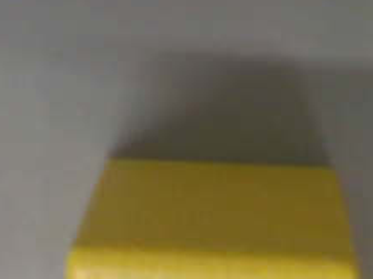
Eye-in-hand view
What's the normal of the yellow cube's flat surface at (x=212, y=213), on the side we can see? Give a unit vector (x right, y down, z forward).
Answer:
(0.03, -0.95, -0.32)
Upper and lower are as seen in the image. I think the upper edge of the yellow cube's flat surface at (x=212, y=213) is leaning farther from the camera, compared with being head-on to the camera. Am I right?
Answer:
Yep.
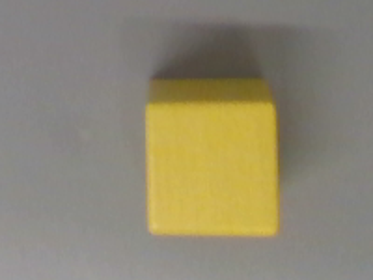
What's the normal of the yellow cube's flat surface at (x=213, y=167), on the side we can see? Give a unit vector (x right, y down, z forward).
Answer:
(0.03, 0.23, -0.97)
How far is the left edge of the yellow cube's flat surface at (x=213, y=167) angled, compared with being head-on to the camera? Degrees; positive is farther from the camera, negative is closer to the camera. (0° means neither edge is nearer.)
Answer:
-3
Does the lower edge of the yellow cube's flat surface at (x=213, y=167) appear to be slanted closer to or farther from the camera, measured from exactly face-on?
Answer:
Farther.
